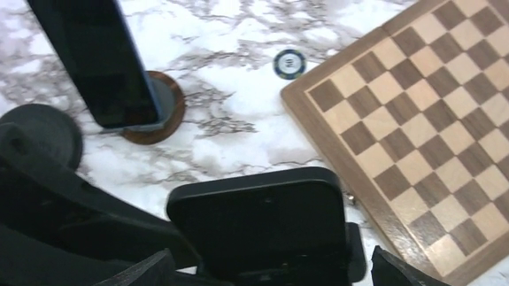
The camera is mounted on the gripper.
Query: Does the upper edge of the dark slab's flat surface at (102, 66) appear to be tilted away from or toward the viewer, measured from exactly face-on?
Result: toward
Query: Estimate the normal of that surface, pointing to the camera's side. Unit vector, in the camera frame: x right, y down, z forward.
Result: x=0.00, y=0.60, z=-0.80
